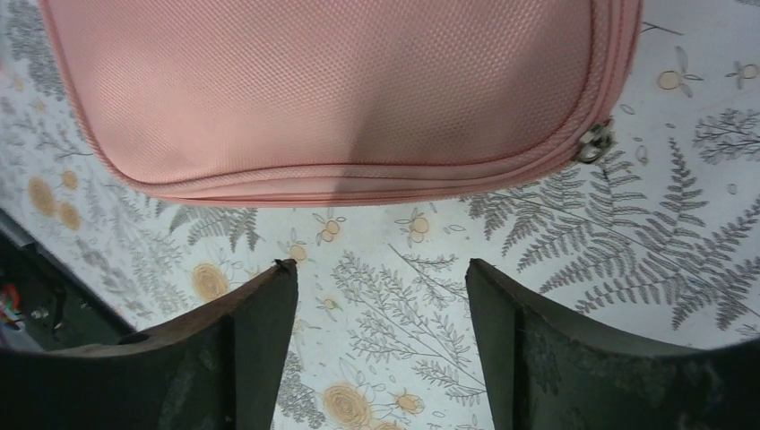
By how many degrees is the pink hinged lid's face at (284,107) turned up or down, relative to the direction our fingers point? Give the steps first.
Normal (right, down, forward): (-0.34, 0.33, -0.88)
Fingers: (0.01, -0.76, 0.65)
Result: 29 degrees up
